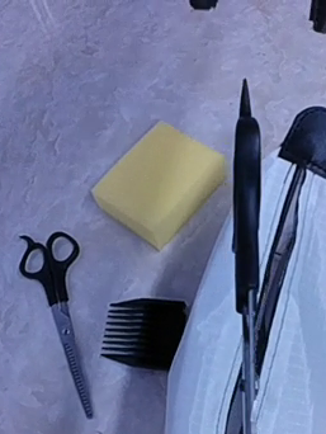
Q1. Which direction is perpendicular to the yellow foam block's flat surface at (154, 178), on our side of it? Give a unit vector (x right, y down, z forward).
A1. (-0.22, -0.48, -0.85)

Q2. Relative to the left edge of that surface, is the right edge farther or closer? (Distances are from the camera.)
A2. closer

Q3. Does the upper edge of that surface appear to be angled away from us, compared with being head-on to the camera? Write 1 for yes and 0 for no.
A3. 1

